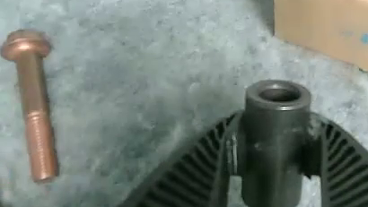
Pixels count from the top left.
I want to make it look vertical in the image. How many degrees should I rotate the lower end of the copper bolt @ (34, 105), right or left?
turn it 9 deg left
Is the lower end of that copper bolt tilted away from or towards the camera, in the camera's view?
towards the camera
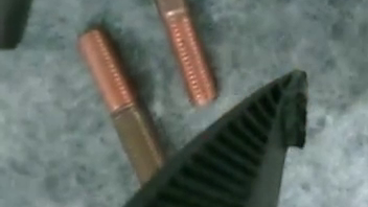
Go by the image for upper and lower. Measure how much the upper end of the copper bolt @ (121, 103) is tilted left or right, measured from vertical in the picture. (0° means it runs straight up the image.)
24 deg left
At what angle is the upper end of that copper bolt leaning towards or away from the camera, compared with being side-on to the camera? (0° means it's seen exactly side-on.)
5 deg away from the camera
